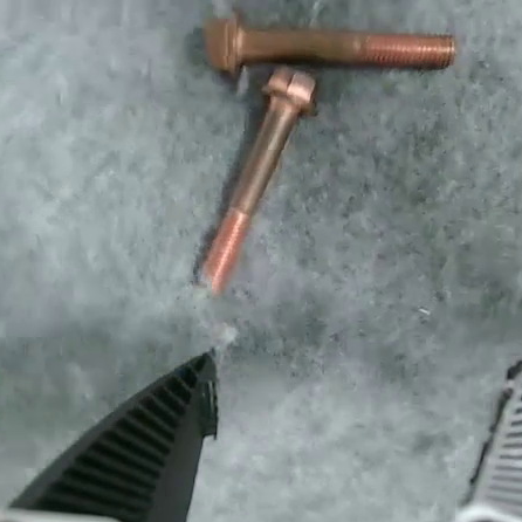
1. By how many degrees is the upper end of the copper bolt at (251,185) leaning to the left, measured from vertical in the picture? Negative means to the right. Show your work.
Ends: upper (299,70); lower (207,290)
Result: -23
